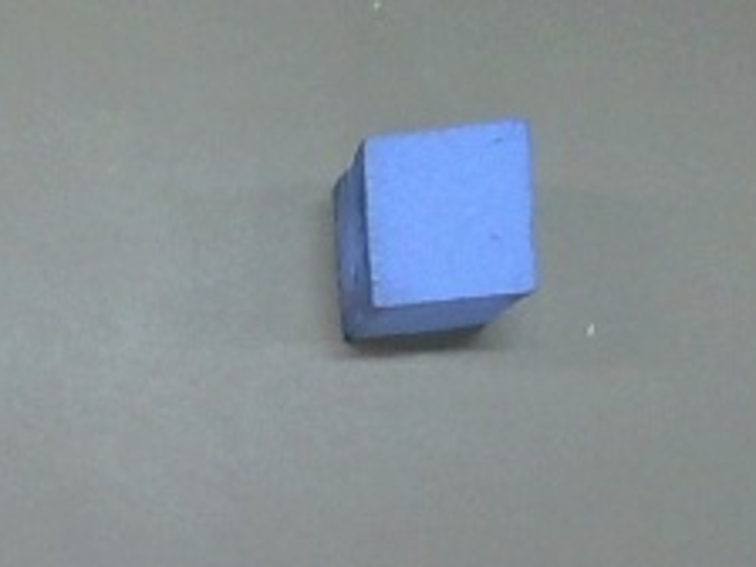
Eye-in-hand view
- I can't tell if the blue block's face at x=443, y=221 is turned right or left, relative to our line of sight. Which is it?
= Right.
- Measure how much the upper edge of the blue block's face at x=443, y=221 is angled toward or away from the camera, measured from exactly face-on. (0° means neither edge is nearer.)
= Away by 12°.
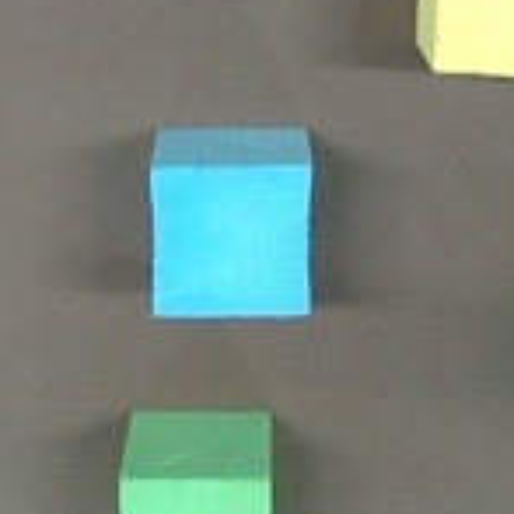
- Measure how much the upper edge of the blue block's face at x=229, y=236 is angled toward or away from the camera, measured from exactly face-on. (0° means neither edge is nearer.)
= Toward by 17°.
